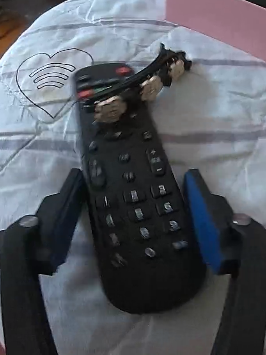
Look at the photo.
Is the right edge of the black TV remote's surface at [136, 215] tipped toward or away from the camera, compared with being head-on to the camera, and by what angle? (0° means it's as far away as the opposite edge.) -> 0°
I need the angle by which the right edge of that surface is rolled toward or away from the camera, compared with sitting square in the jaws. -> Toward the camera by 1°
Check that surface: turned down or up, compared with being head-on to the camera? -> Up
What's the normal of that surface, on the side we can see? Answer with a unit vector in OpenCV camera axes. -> x=-0.01, y=-0.45, z=-0.89
